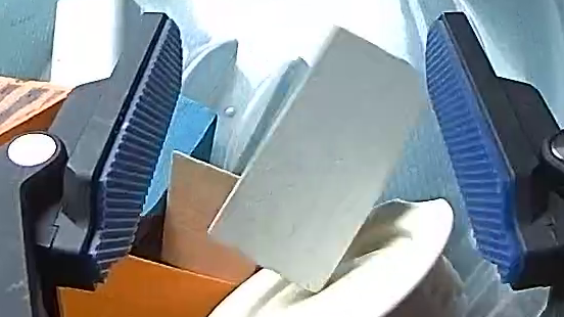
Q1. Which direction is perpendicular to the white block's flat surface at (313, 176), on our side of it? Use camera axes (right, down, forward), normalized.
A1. (0.15, 0.14, -0.98)

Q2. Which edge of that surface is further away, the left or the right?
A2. right

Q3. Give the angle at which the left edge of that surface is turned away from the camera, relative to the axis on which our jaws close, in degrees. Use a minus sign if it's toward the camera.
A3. -11

